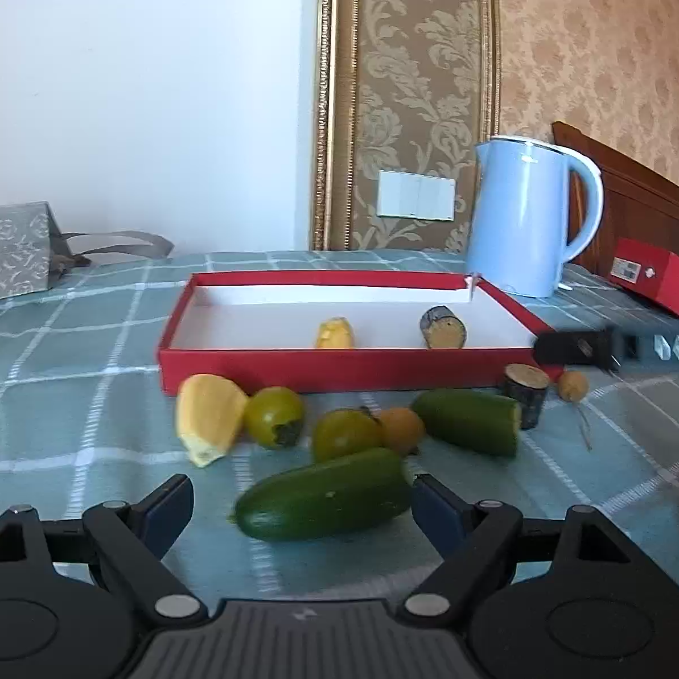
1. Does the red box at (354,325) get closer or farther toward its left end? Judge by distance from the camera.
closer
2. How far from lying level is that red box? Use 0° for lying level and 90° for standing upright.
1 degree
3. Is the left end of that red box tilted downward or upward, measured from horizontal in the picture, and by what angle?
1 degree up
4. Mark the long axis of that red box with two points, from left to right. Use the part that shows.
(155,326) and (551,333)
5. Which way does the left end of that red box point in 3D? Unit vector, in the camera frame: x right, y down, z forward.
[-0.99, -0.01, -0.13]
